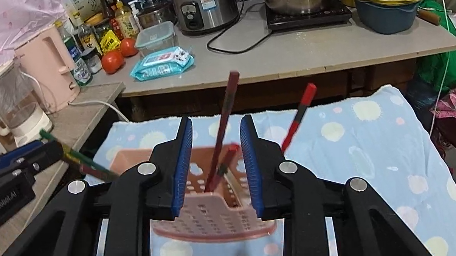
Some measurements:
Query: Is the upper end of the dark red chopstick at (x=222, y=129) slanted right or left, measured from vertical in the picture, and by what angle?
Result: right by 13°
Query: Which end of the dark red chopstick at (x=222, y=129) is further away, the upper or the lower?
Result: lower
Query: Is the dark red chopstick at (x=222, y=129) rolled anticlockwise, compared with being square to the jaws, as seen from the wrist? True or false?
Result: false
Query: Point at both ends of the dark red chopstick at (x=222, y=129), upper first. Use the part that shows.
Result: (x=235, y=70) and (x=208, y=186)
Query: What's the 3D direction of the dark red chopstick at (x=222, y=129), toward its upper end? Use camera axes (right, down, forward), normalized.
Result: x=0.20, y=-0.86, z=-0.47
